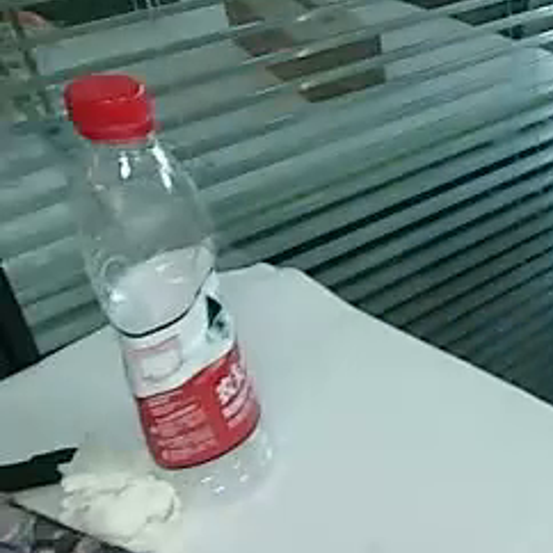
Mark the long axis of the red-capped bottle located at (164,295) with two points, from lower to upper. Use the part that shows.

(225,494) and (99,76)

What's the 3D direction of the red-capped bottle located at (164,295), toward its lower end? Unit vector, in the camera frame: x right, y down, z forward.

(0.17, 0.92, 0.35)

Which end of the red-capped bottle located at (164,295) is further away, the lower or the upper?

The lower end.

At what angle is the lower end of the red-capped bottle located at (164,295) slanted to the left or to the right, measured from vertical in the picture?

17 degrees to the right.

